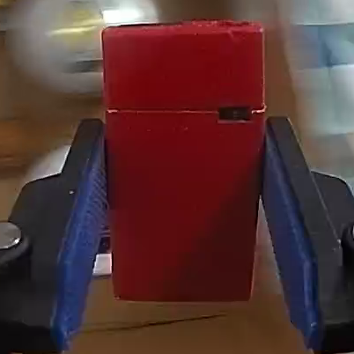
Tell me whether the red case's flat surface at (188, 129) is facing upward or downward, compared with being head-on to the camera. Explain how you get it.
Normal (right, down, forward): (-0.02, 0.40, -0.91)
Result: Down.
